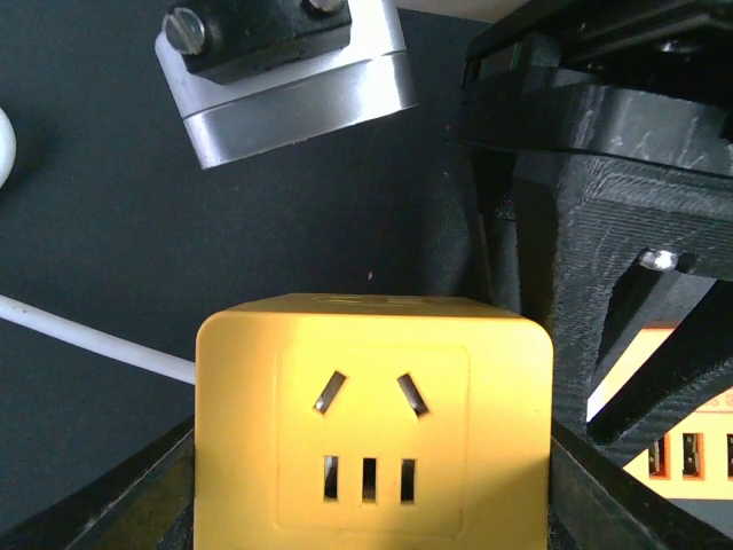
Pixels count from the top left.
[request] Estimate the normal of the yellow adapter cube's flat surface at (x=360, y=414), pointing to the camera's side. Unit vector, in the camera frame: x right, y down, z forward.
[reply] x=-0.03, y=-0.04, z=-1.00
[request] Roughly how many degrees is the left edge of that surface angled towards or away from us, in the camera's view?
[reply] Away by 3°.
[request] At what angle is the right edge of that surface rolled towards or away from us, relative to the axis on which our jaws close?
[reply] Towards by 1°.
